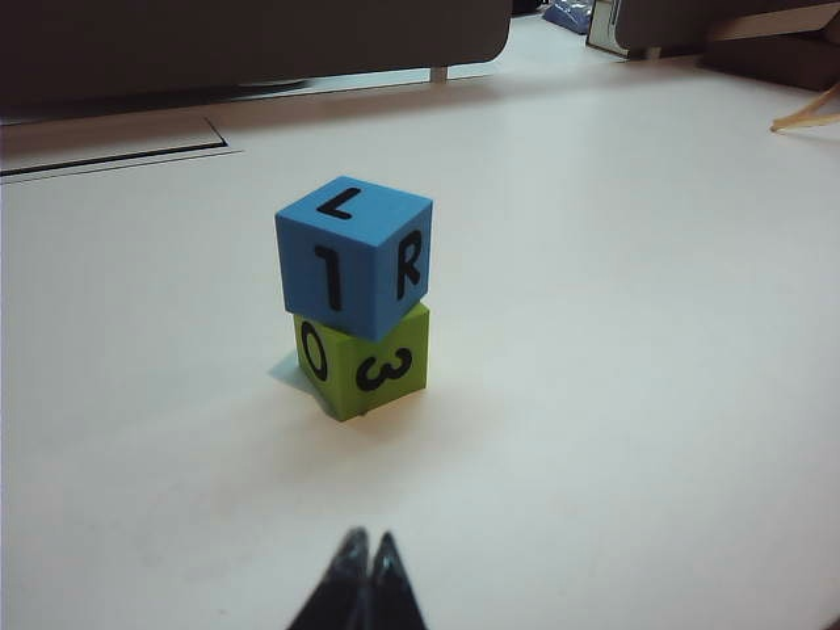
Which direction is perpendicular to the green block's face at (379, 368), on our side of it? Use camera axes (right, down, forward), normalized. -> [0.53, 0.49, -0.69]
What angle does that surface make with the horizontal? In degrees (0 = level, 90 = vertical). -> 88°.
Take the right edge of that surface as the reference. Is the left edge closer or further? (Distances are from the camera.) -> Closer.
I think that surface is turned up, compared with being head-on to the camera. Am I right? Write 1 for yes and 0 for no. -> 0
